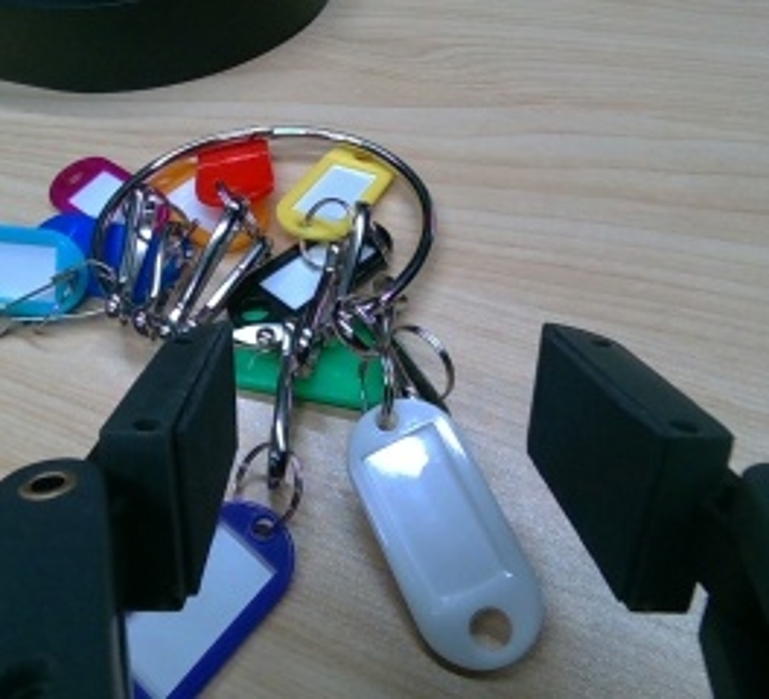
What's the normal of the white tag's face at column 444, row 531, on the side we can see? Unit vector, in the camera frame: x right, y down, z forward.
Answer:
[-0.01, -0.38, -0.93]
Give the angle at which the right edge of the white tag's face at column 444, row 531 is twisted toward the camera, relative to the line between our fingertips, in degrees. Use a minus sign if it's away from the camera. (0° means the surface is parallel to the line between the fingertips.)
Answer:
5
